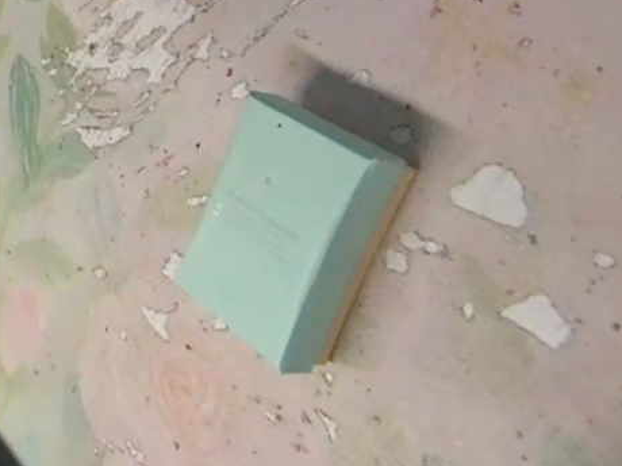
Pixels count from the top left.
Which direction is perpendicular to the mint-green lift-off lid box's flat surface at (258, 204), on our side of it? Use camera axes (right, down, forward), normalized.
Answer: x=-0.54, y=0.00, z=-0.84
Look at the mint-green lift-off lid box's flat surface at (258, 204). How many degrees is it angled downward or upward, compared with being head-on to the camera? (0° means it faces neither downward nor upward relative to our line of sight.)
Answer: upward by 1°
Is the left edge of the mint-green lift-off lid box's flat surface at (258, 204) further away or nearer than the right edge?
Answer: further away
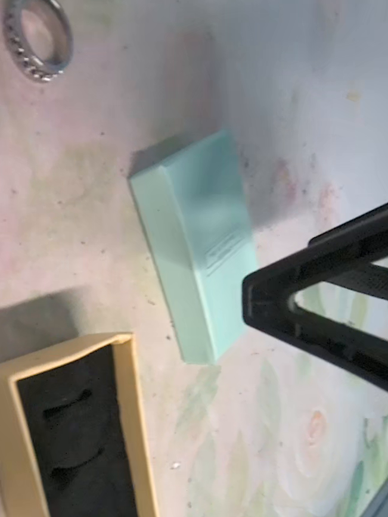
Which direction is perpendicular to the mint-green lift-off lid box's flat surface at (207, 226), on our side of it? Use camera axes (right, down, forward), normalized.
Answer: x=0.82, y=-0.09, z=-0.57
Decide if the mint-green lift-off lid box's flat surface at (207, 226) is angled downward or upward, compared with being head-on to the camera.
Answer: upward
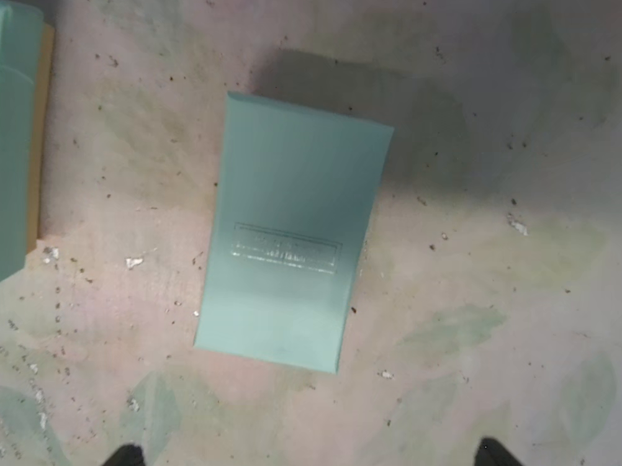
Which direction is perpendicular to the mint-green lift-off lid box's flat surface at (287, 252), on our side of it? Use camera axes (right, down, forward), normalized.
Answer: x=0.05, y=0.28, z=-0.96
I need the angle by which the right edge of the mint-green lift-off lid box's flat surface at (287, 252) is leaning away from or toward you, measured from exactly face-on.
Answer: 0°
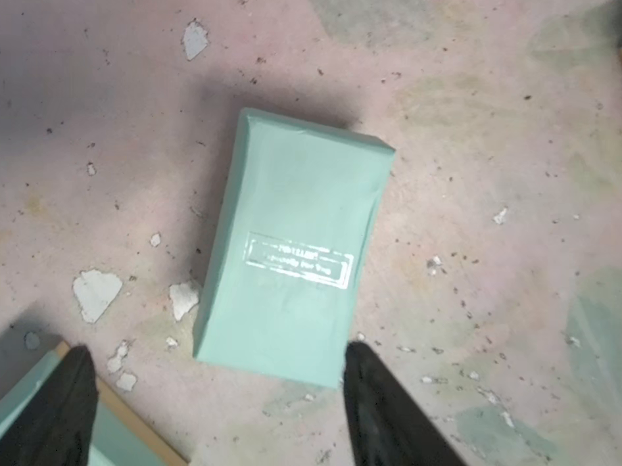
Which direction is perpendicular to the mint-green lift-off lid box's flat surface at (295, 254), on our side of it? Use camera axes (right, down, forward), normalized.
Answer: x=0.23, y=0.37, z=-0.90
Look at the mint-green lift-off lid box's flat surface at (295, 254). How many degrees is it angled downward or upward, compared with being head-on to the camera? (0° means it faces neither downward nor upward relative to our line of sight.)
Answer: downward by 24°
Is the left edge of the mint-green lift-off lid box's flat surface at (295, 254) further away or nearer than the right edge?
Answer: nearer
